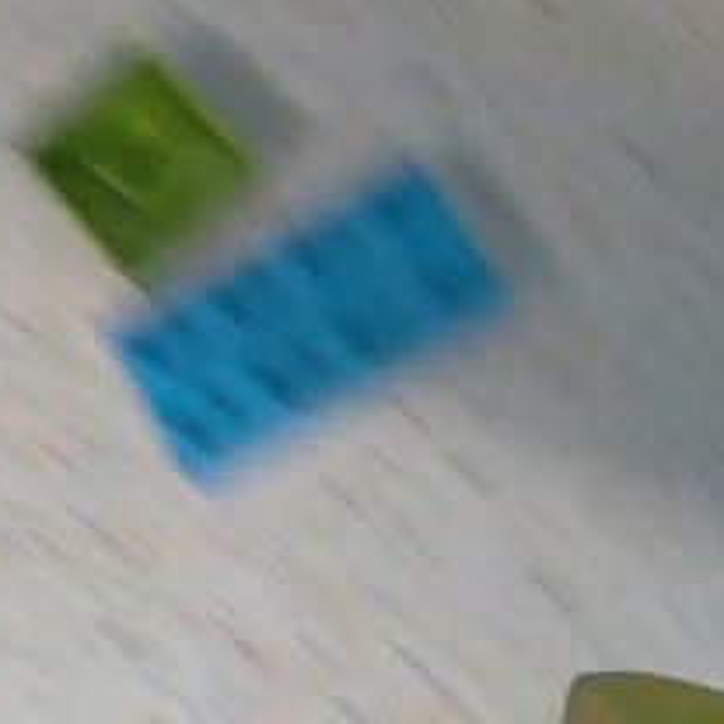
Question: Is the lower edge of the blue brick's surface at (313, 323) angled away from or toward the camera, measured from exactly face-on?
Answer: Toward.

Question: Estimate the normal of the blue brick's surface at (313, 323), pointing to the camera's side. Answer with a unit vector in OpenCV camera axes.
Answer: x=-0.10, y=-0.17, z=-0.98

